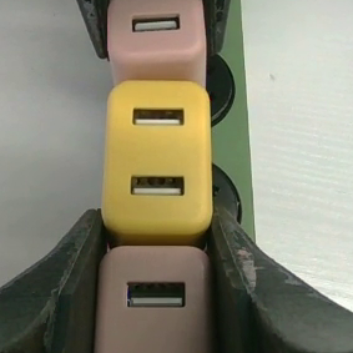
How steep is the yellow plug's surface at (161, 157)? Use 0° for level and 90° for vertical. 4 deg
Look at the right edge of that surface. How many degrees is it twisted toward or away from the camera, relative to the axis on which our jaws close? 0 deg
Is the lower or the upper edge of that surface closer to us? the lower edge
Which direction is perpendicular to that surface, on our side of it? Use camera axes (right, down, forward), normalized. [0.01, -0.36, -0.93]
